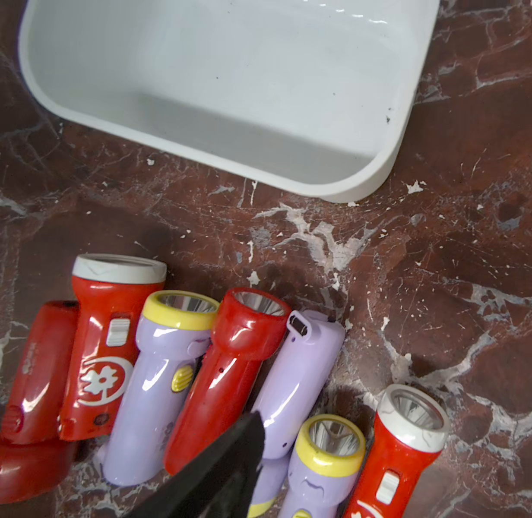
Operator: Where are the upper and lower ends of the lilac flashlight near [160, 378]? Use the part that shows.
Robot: [188, 292] and [124, 485]
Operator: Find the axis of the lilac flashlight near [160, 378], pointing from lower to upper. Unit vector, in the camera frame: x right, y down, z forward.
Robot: [0.32, -0.92, -0.23]
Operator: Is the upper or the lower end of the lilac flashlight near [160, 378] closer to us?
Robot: upper
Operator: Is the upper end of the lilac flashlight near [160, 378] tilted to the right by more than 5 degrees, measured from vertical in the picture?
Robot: yes
